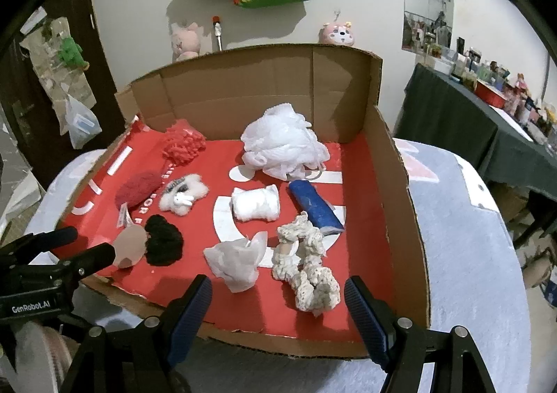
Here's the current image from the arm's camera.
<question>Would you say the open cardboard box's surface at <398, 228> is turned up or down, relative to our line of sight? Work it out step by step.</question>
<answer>Normal (right, down, forward): x=-0.99, y=-0.07, z=0.15
Result: Up.</answer>
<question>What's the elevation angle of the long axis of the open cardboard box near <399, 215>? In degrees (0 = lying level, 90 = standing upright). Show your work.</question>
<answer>Ends: lower <410, 328>; upper <366, 107>
Axis, upper to lower (right, down, forward): x=-0.15, y=0.75, z=-0.65
Up: x=-0.07, y=-0.67, z=-0.74
Result: 1 deg.</answer>
